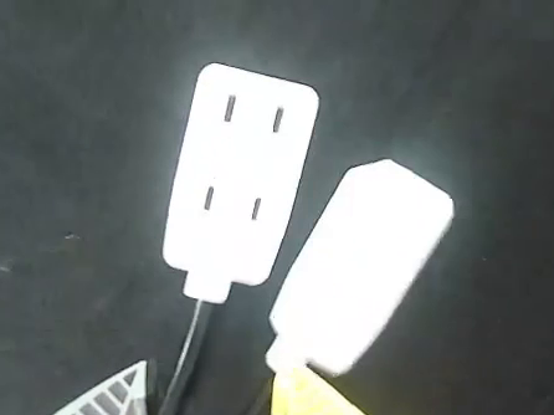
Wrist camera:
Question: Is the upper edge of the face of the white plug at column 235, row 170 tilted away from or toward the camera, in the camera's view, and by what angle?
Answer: 1° toward

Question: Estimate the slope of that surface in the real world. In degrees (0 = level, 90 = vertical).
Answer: 4°

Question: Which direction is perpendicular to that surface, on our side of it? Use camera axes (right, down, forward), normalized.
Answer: (0.13, 0.07, -0.99)

